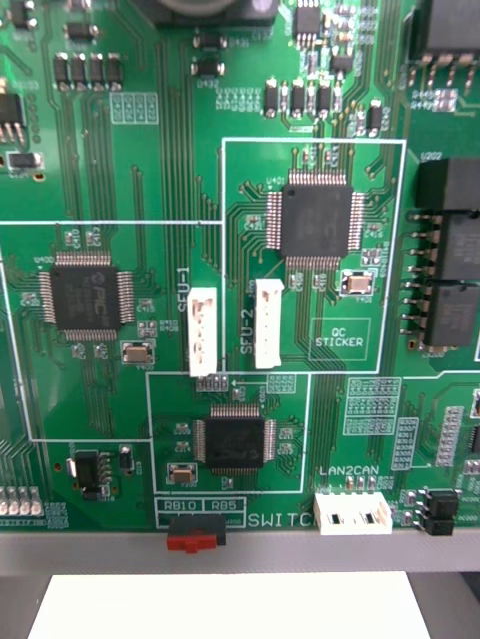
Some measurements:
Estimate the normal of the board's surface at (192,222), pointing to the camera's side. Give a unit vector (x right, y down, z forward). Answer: [0.03, 0.29, -0.96]
